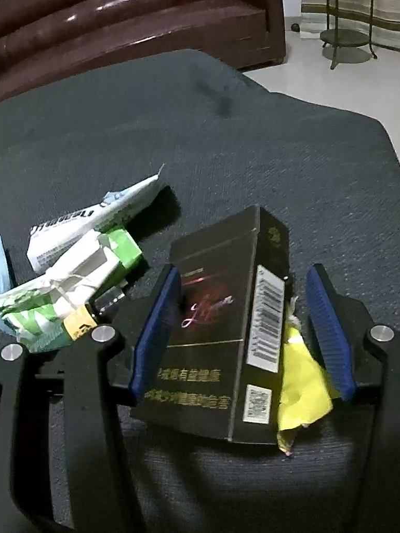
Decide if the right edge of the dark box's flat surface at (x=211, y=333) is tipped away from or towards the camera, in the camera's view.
Towards.
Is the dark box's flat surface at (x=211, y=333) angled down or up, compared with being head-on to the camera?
Up.
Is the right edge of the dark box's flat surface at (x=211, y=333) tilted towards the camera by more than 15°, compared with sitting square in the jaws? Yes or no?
Yes.
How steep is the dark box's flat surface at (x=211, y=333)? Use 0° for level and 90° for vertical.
30°.
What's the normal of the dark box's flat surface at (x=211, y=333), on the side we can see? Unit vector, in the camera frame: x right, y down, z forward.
[-0.67, -0.45, -0.59]
